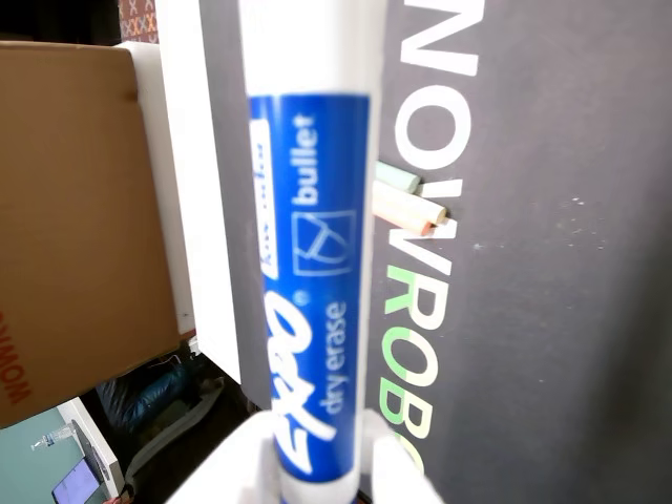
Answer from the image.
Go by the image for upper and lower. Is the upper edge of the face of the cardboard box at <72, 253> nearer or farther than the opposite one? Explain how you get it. Normal (right, down, forward): (0.68, 0.27, -0.68)
Result: Nearer
